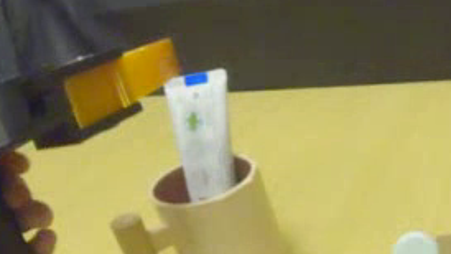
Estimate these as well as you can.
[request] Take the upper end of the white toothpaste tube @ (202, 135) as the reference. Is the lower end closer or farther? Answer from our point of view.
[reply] Farther.
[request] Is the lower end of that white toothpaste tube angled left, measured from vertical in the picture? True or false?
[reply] False.
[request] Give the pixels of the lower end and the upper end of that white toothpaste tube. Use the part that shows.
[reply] (214, 199) and (193, 71)
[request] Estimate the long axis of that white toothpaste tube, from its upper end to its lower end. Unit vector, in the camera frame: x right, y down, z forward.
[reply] [0.13, 0.96, 0.24]
